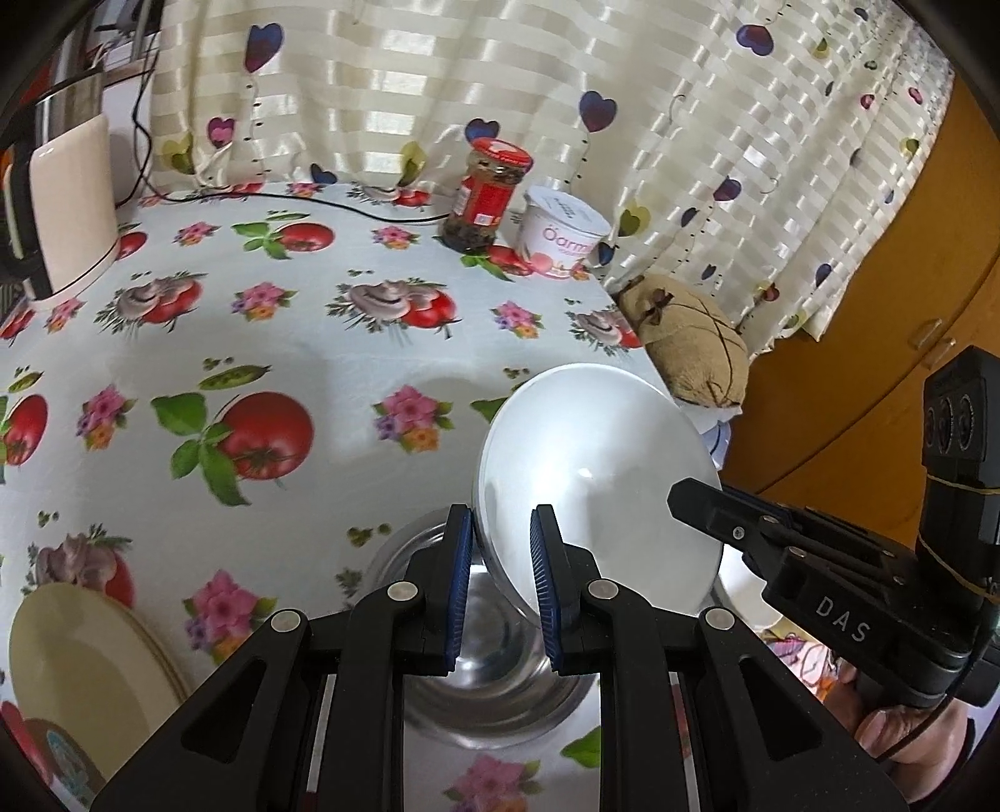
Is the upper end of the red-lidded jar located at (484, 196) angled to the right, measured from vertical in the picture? Yes.
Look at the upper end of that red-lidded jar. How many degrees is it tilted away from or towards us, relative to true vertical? 0°.
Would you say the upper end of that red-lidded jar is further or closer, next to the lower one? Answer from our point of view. Closer.
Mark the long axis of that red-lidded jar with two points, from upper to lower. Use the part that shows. (507, 142) and (462, 252)
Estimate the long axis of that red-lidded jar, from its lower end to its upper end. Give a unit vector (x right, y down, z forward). x=0.36, y=-0.58, z=-0.73
